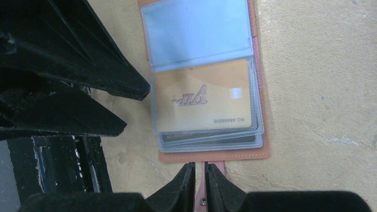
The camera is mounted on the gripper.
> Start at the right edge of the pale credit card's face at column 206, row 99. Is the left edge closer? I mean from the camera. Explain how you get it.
Normal (right, down, forward): [-0.40, -0.03, -0.92]
Result: No.
